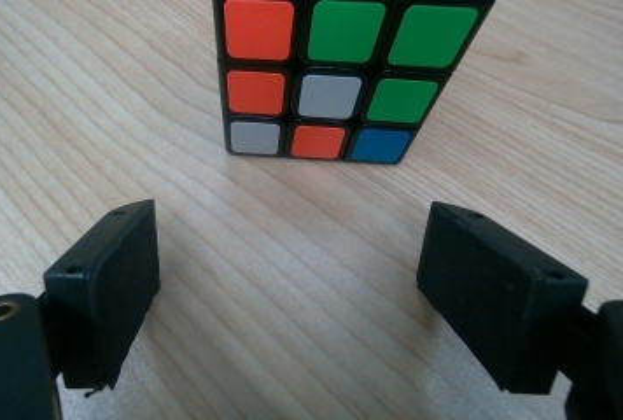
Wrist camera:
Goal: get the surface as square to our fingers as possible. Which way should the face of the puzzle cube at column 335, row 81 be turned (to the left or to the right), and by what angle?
turn it 6° to the right
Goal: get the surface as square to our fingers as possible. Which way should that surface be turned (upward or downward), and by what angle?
turn it 43° upward
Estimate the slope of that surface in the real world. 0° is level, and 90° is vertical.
90°
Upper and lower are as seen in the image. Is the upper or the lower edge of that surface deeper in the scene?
the lower edge
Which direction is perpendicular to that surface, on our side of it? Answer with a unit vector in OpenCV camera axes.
[0.00, 0.88, -0.48]
